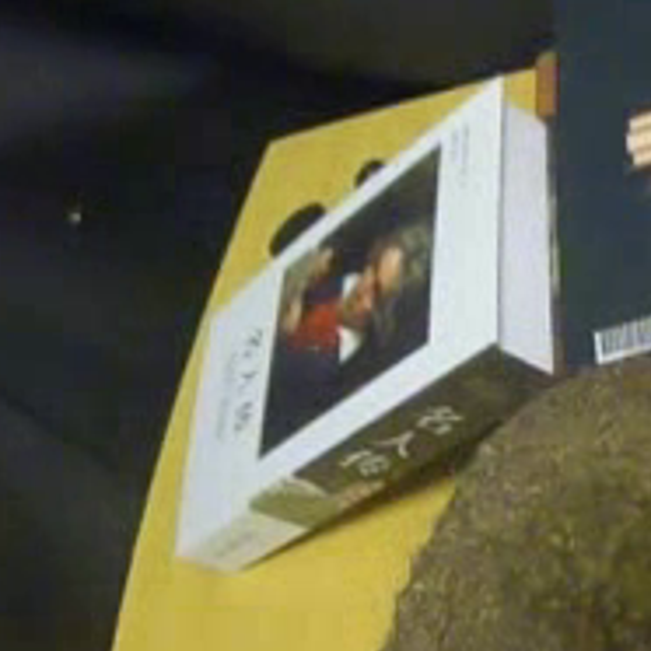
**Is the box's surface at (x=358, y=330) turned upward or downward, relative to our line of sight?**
up

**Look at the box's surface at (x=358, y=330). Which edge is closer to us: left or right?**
right

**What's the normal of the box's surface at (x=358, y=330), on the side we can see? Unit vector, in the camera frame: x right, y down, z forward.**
(-0.83, -0.37, -0.42)

